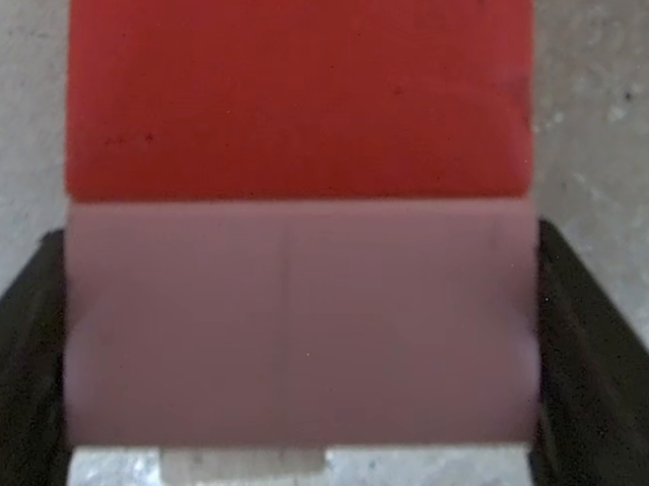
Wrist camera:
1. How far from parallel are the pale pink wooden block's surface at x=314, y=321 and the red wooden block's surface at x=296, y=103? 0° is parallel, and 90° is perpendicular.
2 degrees
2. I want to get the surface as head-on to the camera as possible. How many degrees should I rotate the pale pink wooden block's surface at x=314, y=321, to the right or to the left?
turn it left by 4 degrees
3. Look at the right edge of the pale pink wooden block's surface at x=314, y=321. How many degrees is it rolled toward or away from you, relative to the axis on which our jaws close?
away by 1 degree
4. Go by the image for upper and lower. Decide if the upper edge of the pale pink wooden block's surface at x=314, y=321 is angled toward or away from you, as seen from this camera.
toward
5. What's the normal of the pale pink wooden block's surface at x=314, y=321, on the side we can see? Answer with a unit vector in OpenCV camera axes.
(0.08, 0.33, -0.94)
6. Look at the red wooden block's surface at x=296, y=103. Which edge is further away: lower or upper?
lower
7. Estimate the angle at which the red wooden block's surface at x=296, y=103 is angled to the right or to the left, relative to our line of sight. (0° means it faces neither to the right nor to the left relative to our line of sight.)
right by 2 degrees
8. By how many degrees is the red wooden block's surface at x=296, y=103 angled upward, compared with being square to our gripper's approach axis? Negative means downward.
31
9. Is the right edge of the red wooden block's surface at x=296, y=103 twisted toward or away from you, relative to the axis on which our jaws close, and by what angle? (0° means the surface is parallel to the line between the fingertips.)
away by 1 degree
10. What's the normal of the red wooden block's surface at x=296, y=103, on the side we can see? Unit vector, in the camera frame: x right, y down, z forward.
(0.07, 0.37, -0.93)
